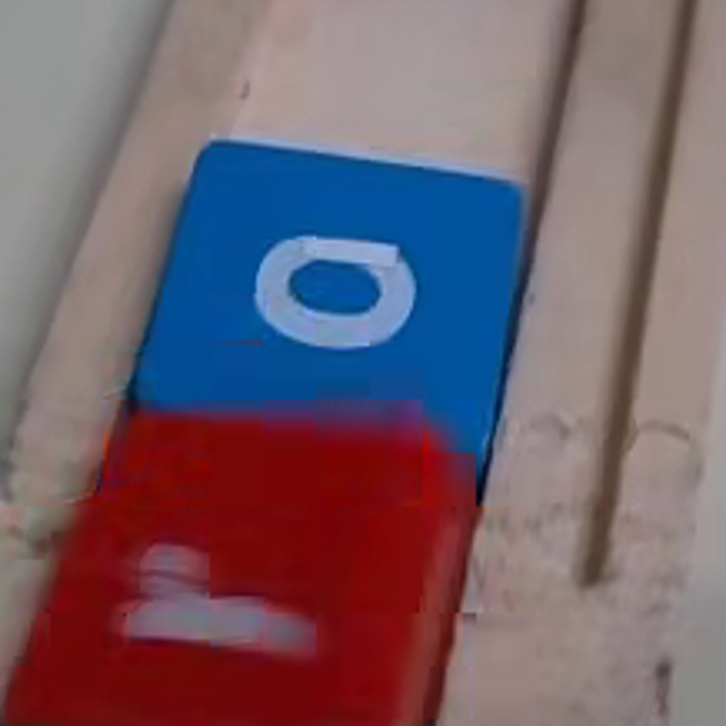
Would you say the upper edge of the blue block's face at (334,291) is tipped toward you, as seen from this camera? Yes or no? No.
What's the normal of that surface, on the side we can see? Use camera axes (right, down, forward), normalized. (0.05, -0.61, -0.79)
